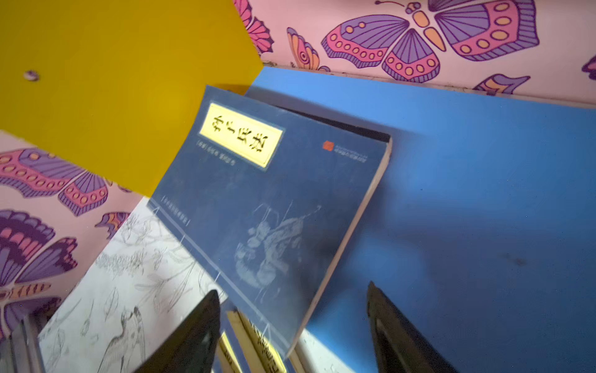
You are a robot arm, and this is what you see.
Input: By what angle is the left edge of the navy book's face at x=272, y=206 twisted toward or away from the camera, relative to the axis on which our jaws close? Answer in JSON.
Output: {"direction": "away", "degrees": 24}
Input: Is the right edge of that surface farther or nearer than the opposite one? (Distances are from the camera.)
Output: Nearer
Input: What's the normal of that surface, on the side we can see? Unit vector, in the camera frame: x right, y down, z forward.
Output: (-0.38, -0.29, -0.88)
